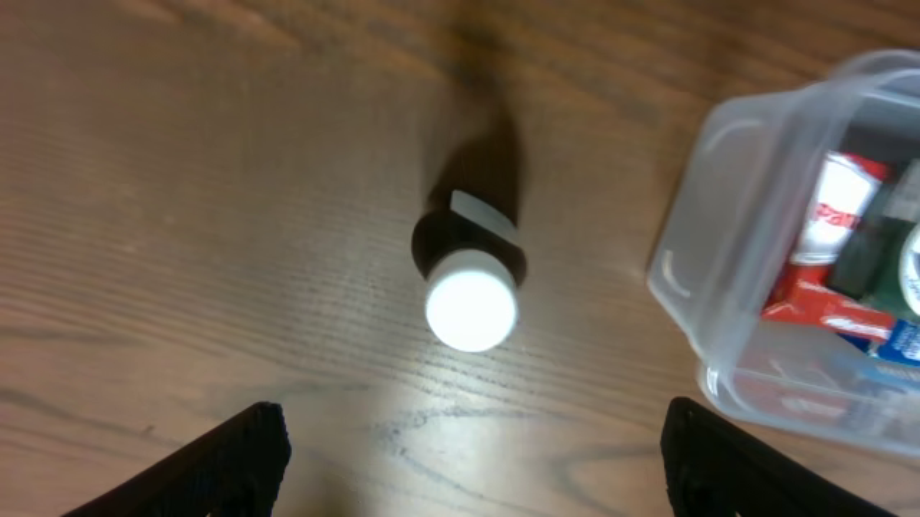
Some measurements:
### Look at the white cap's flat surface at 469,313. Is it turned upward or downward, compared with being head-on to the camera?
Down.

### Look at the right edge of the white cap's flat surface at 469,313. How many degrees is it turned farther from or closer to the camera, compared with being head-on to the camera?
1° farther.

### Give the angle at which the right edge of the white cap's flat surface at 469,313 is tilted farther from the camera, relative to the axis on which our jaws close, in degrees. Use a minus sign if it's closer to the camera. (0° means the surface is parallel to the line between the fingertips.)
0

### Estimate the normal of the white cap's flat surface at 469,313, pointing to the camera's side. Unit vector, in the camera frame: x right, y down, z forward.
[0.00, 0.36, -0.93]

